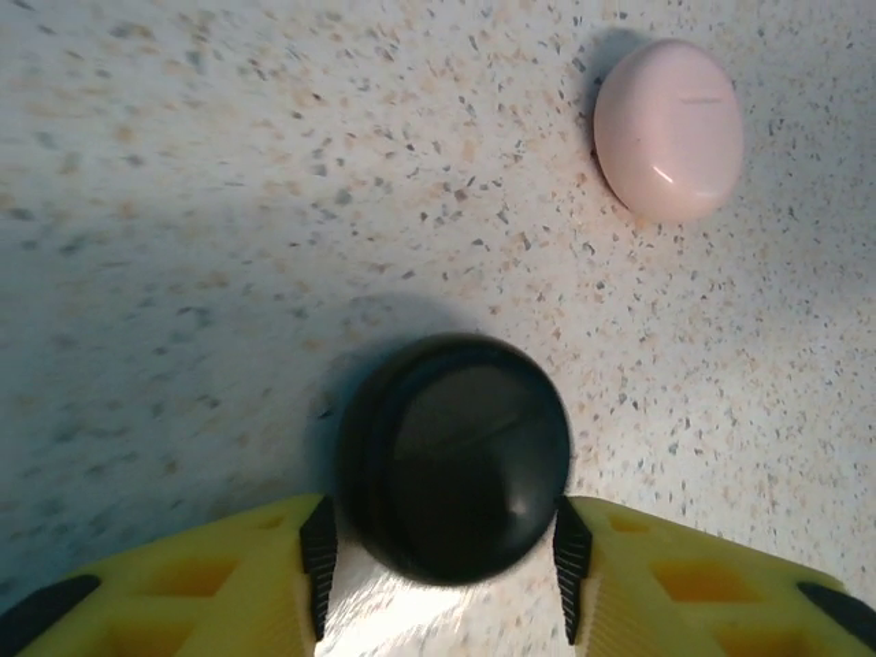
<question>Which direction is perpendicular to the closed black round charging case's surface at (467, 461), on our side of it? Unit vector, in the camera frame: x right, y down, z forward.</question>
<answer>(0.47, -0.11, -0.87)</answer>
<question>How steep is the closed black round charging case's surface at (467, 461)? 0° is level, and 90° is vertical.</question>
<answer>3°</answer>
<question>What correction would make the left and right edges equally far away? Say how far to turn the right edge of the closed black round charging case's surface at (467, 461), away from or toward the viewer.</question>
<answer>turn it toward the viewer by 32°</answer>
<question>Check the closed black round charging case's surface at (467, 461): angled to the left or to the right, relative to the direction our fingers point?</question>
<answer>to the right</answer>
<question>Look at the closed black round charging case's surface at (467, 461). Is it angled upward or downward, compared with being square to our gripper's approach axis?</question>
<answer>upward</answer>
